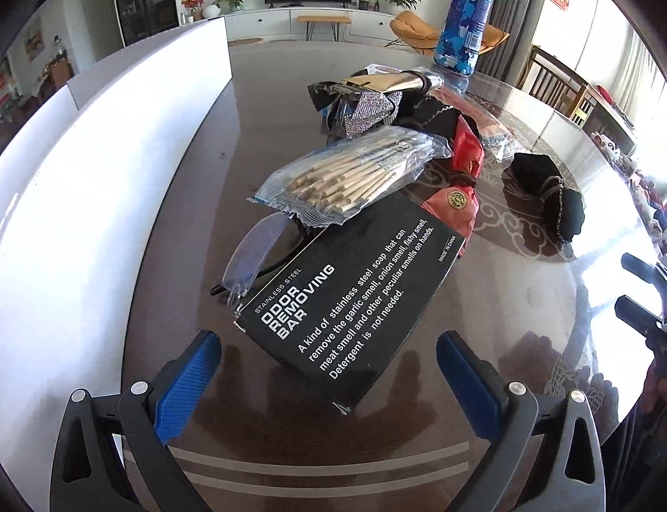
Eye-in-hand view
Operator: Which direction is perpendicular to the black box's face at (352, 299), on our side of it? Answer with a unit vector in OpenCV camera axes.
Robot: x=0.08, y=-0.49, z=-0.87
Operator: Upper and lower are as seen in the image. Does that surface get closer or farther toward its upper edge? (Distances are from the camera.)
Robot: Farther.
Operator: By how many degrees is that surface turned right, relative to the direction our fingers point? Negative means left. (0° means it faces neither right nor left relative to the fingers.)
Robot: 3
